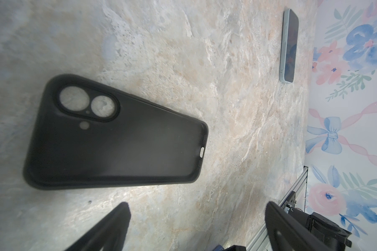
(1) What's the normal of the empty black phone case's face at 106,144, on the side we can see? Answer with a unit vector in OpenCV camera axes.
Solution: [0.61, 0.08, -0.79]
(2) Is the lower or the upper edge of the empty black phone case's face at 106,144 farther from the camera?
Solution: the lower edge
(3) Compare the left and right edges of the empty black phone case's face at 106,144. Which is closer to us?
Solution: the left edge
